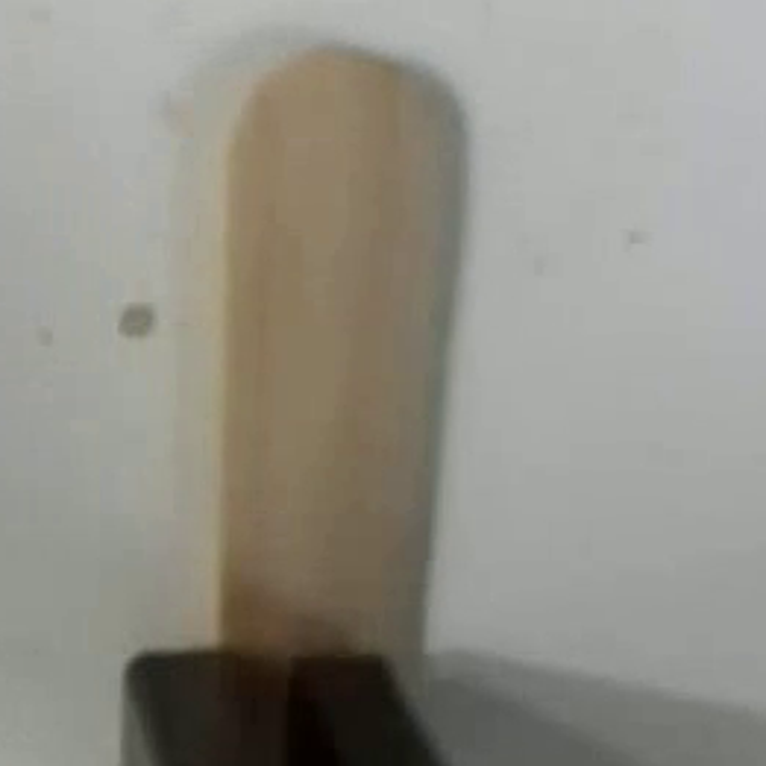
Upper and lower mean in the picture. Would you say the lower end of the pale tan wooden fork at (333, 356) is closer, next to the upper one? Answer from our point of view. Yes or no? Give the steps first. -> Ends: lower (318, 656); upper (349, 48)
Axis, upper to lower (right, down, forward): [-0.05, 0.94, 0.33]
Result: No.
